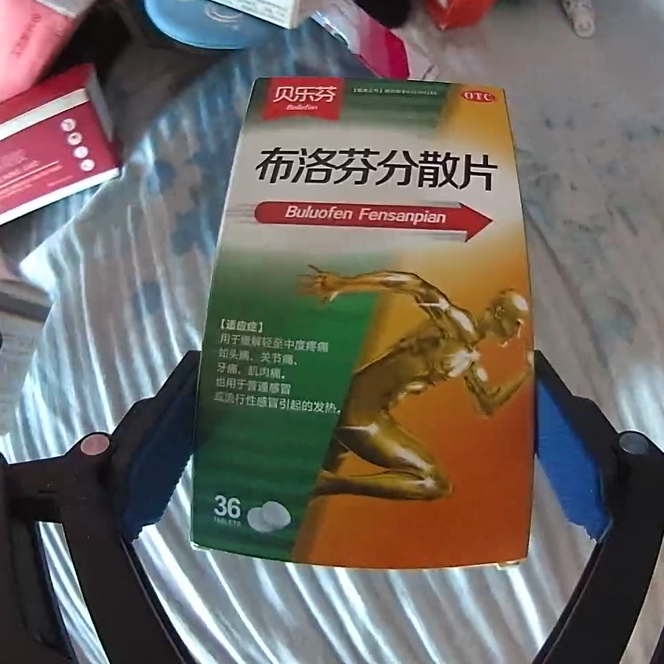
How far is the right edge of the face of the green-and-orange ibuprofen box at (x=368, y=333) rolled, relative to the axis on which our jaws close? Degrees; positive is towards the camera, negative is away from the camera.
1
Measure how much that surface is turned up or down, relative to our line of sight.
up by 10°
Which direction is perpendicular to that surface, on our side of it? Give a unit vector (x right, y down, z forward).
x=-0.09, y=-0.17, z=-0.98
